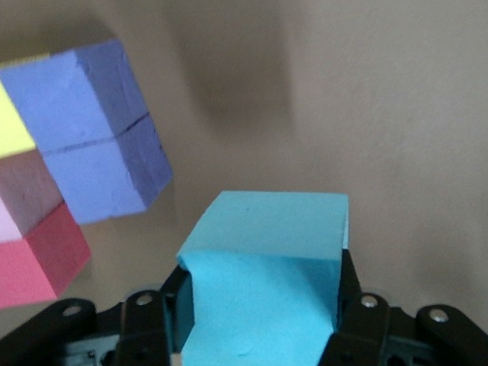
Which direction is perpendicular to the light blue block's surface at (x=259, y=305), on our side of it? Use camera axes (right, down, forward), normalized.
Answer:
[-0.24, 0.39, -0.89]
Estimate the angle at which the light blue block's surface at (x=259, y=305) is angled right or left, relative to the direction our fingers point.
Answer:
Left by 7 degrees
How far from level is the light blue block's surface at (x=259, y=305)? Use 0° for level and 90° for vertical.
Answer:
5 degrees
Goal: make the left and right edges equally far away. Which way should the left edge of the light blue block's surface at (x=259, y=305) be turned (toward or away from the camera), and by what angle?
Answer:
Turn it toward the camera by 15 degrees
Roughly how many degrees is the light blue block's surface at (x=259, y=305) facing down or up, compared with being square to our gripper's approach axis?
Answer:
Down by 11 degrees
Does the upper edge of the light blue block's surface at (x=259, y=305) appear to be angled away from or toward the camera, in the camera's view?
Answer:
Toward
